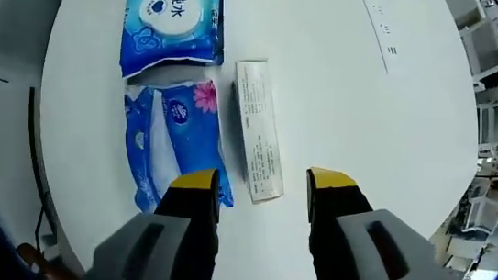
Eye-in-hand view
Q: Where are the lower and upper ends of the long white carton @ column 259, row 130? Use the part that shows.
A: column 267, row 201 and column 251, row 59
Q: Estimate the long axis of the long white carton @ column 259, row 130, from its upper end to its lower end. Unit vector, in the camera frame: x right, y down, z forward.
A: x=0.11, y=0.99, z=0.07
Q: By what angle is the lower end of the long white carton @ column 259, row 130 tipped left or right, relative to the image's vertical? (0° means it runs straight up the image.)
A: Right by 7°.
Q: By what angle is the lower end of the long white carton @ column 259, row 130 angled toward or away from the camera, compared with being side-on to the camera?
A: Away by 2°.
